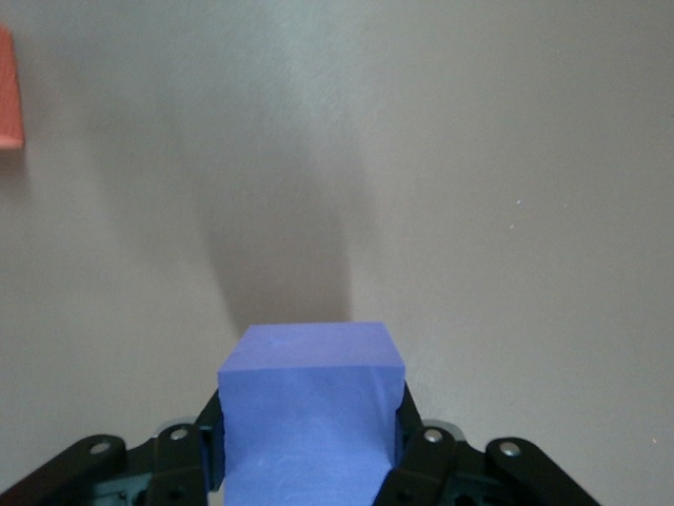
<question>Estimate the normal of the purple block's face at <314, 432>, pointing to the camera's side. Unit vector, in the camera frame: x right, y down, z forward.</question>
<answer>x=0.03, y=0.08, z=-1.00</answer>
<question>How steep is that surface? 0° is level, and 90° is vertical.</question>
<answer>0°</answer>
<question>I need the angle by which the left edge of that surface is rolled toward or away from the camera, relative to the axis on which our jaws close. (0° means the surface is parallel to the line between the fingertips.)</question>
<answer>toward the camera by 2°</answer>
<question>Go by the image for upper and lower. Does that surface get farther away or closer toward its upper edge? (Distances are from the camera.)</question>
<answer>closer</answer>
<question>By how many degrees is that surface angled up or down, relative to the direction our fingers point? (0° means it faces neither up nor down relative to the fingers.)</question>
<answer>0°</answer>
